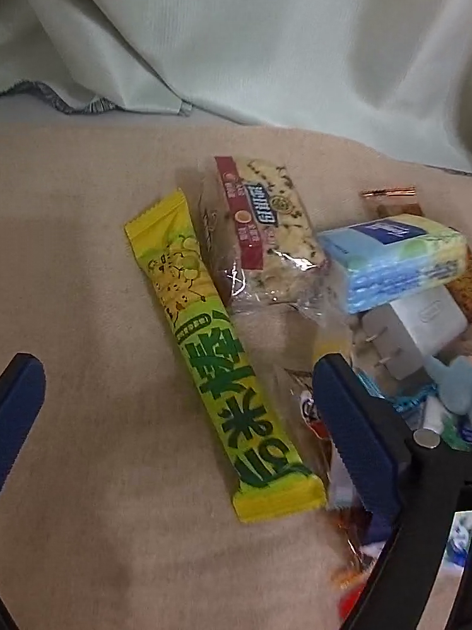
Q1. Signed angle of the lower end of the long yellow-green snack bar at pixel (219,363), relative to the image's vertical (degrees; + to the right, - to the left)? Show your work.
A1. Ends: lower (291,522); upper (147,202)
Result: 24

